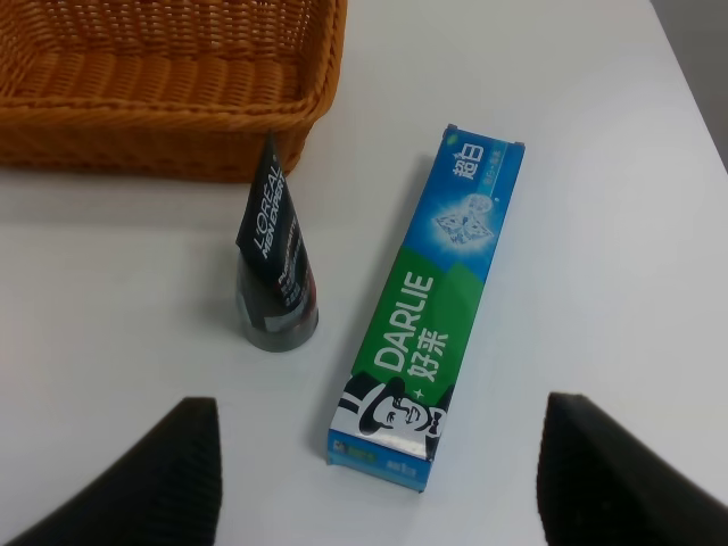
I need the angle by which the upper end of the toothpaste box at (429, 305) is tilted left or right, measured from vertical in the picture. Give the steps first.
Ends: upper (485, 133); lower (374, 478)
Result: Right by 18 degrees
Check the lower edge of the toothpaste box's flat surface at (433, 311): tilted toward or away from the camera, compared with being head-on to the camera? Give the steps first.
Normal (right, down, forward): [-0.01, -0.58, -0.81]
Result: Toward the camera
